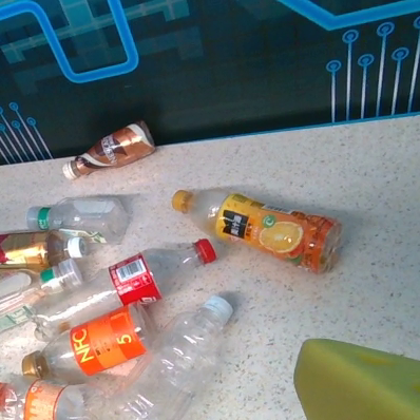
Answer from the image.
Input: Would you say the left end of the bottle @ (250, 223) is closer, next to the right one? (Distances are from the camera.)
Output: no
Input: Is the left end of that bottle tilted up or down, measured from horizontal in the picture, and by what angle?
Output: 19 degrees up
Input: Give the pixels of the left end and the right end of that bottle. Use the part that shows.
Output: (172, 197) and (339, 253)
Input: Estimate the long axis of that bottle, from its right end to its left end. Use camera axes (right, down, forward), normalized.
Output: (-0.80, -0.28, 0.54)
